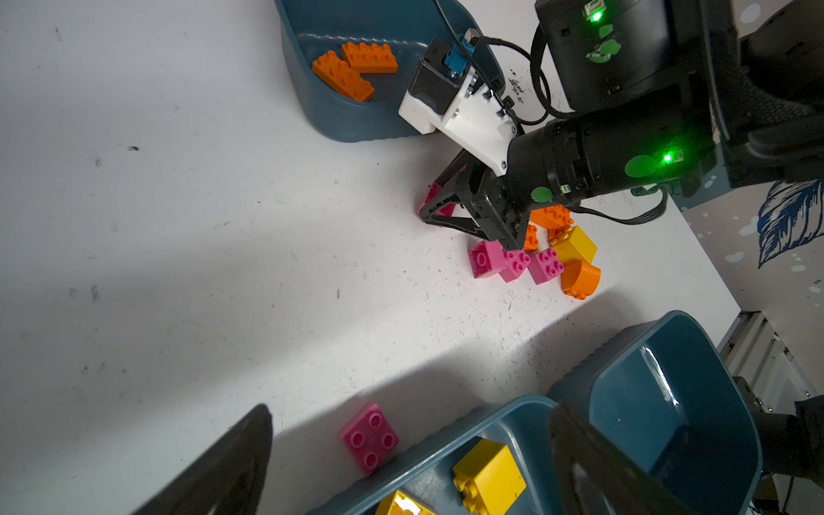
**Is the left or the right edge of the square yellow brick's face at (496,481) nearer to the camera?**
left

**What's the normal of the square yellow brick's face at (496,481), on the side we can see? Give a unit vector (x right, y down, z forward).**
(0.39, -0.32, -0.86)

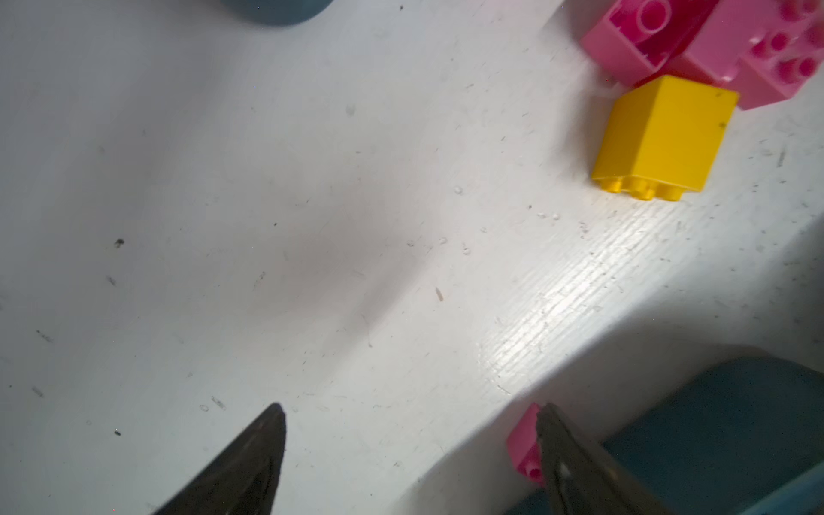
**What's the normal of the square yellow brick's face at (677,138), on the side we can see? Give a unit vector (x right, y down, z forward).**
(-0.04, 0.19, -0.98)

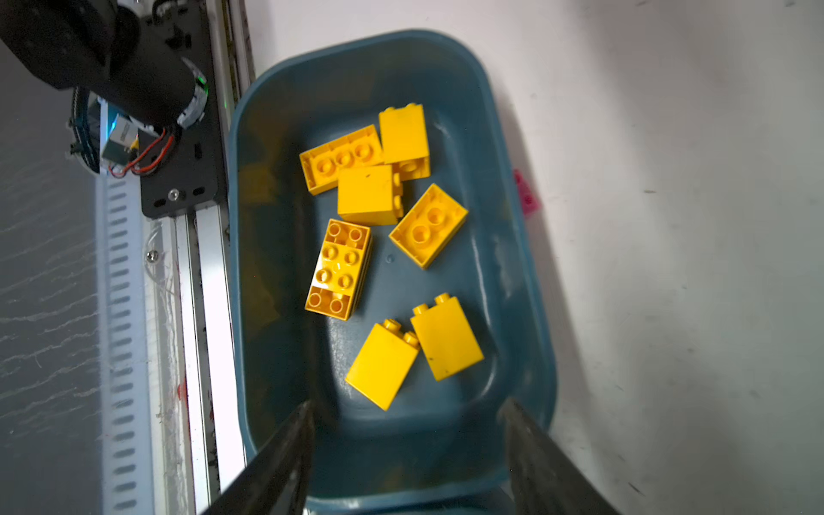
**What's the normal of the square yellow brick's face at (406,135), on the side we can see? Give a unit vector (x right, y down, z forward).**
(-0.10, -0.15, -0.98)

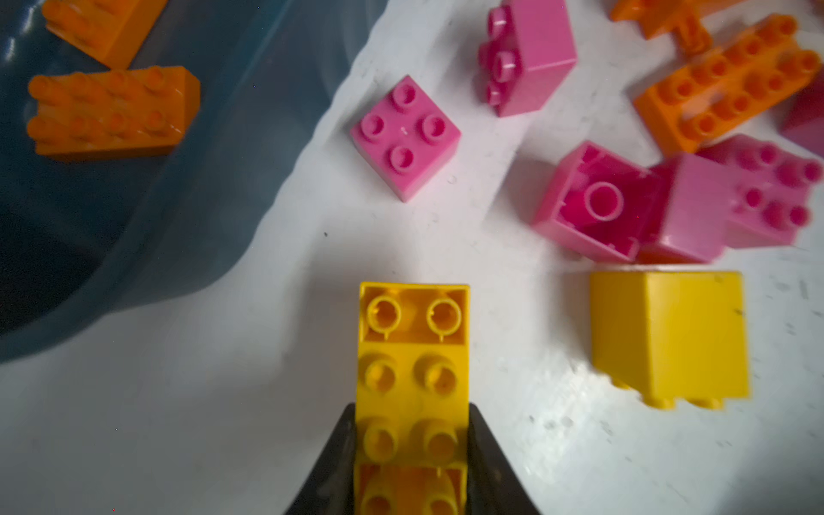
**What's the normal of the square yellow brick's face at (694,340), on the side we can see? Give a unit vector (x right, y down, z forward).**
(-0.02, -0.03, -1.00)

